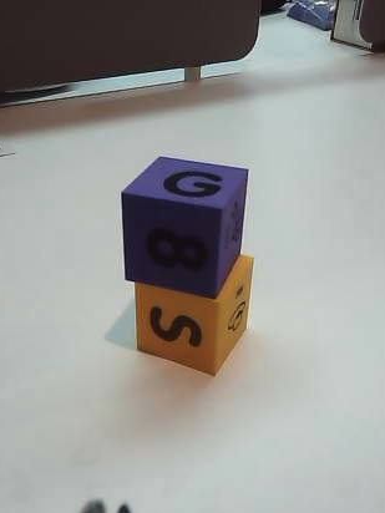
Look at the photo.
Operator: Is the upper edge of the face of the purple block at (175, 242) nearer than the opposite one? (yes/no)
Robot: Yes.
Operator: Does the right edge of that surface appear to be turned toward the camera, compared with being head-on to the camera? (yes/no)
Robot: Yes.
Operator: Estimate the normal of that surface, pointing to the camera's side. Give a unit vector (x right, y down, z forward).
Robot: (-0.31, 0.46, -0.83)
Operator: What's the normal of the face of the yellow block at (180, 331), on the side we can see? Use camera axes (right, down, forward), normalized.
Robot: (-0.40, 0.45, -0.80)
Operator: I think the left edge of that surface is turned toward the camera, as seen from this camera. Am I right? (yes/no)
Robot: No.
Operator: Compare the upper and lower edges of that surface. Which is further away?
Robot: The lower edge.
